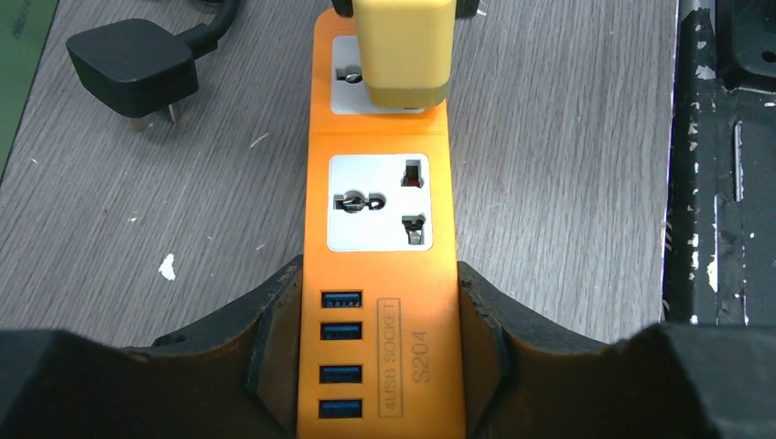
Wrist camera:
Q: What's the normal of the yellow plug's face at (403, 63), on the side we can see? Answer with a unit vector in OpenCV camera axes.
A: (-0.05, 0.92, -0.40)
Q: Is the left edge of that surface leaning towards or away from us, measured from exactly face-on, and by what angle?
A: 2° away
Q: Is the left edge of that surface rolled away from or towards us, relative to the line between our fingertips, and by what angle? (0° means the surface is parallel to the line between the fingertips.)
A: 3° away
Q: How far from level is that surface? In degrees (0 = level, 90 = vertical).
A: 85°
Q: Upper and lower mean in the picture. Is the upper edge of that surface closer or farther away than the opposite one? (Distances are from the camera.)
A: closer
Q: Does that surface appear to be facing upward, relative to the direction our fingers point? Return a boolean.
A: false
